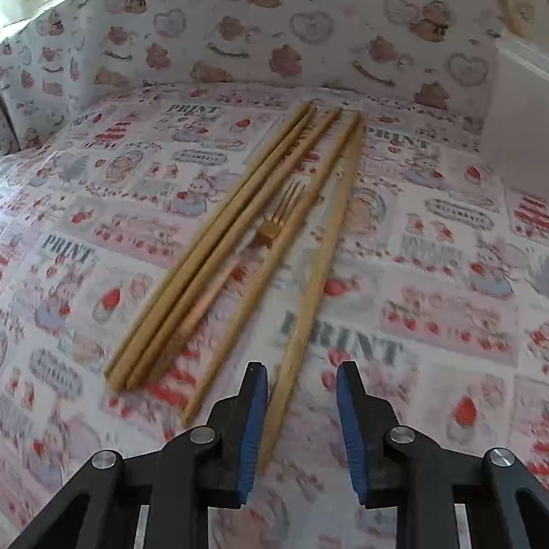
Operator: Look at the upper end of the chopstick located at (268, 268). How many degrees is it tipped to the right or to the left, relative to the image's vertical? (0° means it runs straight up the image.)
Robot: 29° right
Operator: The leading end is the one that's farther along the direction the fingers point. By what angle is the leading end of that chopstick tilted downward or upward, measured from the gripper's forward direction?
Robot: 44° up
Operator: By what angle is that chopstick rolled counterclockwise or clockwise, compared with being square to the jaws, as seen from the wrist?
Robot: 30° CW
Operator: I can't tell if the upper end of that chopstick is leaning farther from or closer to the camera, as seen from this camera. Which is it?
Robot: Farther
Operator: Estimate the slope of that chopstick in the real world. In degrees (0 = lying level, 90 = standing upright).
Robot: 0°
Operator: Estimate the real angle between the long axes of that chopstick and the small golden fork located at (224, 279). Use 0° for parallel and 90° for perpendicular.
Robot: 8°
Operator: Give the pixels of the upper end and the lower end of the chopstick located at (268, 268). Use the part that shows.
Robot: (359, 113) and (184, 426)
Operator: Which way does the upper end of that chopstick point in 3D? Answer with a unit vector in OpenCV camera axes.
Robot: x=0.42, y=-0.77, z=0.48
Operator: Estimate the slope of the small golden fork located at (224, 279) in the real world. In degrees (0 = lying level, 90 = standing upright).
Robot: 0°
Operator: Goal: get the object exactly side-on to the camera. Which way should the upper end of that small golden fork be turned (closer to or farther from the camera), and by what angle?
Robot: Turn it 23° closer to the camera
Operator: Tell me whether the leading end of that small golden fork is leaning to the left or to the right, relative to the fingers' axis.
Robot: Right
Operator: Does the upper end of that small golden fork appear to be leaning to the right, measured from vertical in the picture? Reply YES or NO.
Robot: YES
